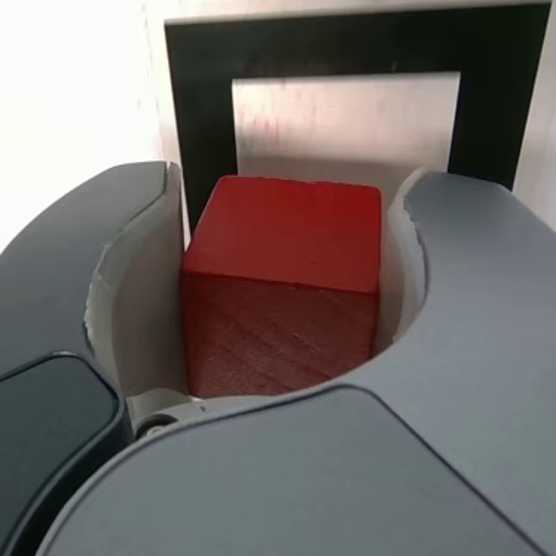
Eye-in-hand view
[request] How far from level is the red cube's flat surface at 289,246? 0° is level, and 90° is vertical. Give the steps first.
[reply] Normal (right, down, forward): x=0.02, y=-0.75, z=-0.66
Up: x=-0.09, y=0.61, z=-0.79
Result: 87°
